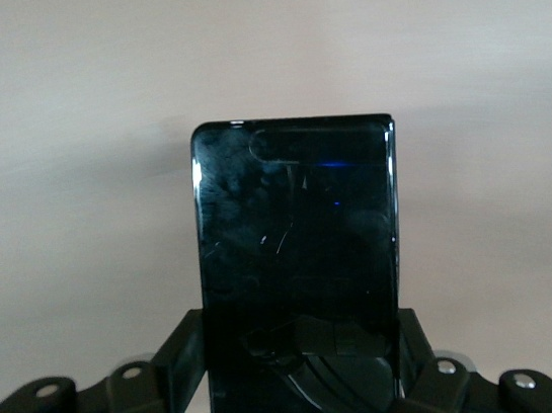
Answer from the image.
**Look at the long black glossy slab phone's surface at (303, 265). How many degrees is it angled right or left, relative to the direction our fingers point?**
left by 5 degrees

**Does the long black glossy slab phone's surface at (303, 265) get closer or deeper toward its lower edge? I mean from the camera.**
deeper

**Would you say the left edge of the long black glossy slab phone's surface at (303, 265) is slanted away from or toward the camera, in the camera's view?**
away from the camera

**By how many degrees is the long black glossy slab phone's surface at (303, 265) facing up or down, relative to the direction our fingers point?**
0 degrees

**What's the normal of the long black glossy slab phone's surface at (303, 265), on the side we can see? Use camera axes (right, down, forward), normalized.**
(-0.21, 0.17, -0.96)

